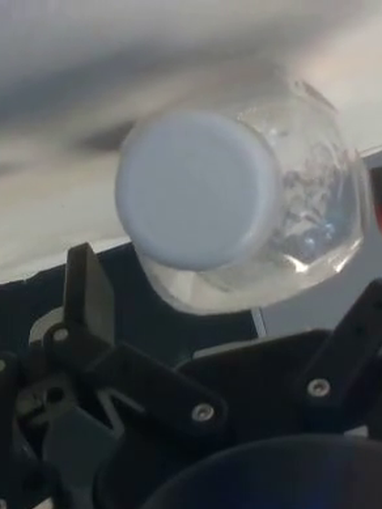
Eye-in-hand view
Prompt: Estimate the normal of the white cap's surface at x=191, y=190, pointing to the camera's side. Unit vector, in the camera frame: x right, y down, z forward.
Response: x=-0.20, y=0.09, z=-0.98

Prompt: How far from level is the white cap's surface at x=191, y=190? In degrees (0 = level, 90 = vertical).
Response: 88°

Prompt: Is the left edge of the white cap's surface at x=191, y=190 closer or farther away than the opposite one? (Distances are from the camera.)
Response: farther away

